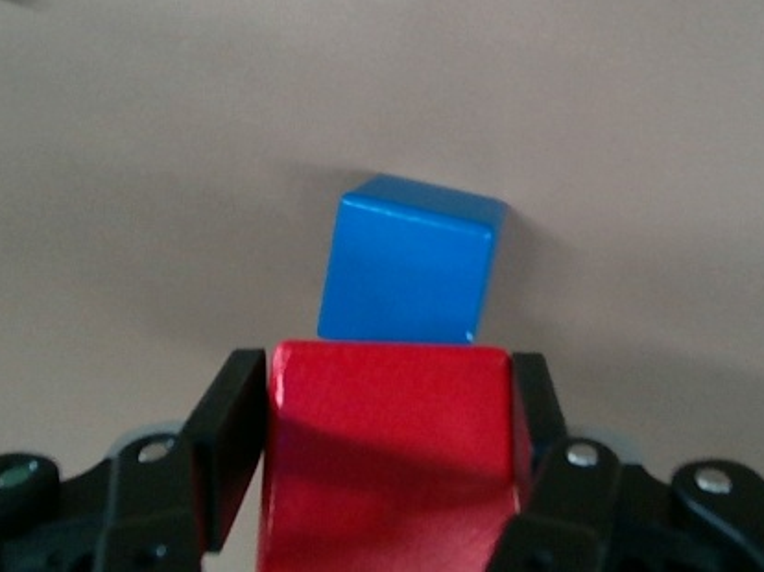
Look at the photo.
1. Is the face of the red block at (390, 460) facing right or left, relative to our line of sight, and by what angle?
0°.
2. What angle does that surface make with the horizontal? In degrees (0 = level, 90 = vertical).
21°.
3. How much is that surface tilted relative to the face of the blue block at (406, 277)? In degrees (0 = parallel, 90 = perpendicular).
22°.
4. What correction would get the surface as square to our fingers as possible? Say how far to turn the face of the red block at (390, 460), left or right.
Turn it 3° left.
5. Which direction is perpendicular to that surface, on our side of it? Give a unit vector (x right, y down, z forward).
(-0.02, 0.02, -1.00)
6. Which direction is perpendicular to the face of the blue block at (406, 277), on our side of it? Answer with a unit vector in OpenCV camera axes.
(-0.27, 0.30, -0.92)
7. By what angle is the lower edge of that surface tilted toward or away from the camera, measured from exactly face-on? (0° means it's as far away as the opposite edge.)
17° away from the camera.
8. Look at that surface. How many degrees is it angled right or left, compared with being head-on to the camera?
14° left.
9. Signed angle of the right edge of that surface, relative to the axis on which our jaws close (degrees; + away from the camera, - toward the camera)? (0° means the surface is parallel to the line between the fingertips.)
-12
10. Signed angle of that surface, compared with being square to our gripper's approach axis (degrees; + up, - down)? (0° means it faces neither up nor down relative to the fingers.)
1
